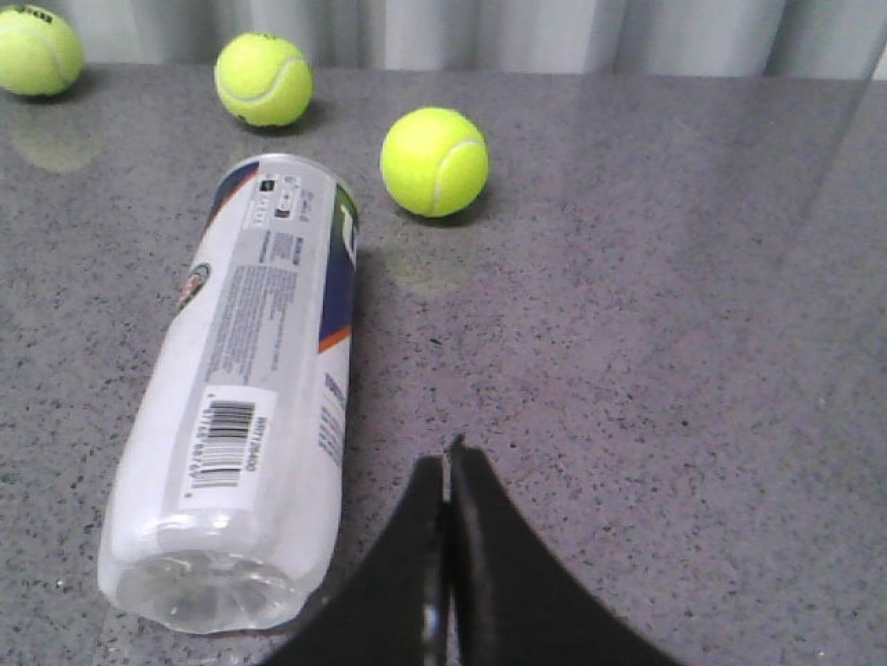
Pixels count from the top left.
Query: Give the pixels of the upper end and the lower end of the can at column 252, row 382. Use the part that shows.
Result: column 297, row 156 and column 202, row 633
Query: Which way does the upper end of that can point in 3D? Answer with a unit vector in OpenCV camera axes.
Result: [-0.04, -0.73, 0.68]
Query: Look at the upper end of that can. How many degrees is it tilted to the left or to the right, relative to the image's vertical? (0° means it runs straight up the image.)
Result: To the right by 11°
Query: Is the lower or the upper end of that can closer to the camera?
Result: The lower end
